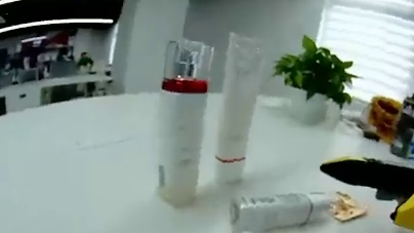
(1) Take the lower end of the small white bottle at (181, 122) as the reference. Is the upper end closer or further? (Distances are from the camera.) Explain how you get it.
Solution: Ends: upper (193, 41); lower (177, 205)
Axis, lower to upper (right, down, forward): x=0.12, y=-0.98, z=-0.18
Result: Closer.
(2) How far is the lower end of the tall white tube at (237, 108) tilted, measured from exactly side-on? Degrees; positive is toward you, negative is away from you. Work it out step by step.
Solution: Ends: lower (227, 182); upper (249, 35)
Axis, upper to lower (right, down, forward): x=-0.10, y=0.98, z=0.19
Result: -9
